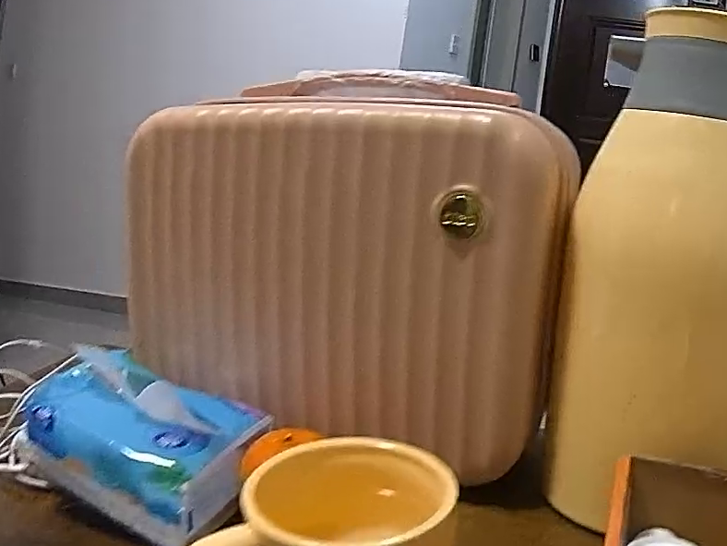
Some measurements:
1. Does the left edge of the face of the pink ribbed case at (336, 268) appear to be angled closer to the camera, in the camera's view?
no
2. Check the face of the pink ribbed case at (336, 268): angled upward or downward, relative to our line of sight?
down
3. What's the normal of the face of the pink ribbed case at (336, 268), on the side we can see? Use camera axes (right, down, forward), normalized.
[-0.41, 0.18, -0.90]
